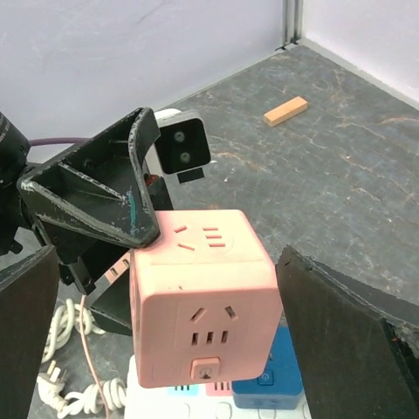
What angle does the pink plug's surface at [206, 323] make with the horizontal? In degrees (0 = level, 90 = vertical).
71°.
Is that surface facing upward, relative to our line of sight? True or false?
False.
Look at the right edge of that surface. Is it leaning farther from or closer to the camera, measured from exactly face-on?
Farther.
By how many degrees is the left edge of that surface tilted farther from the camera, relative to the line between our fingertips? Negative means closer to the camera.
-8
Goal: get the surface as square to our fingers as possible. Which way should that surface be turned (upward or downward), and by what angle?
Turn it down by 21°.
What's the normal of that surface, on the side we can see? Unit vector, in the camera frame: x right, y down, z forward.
[0.23, 0.49, -0.84]
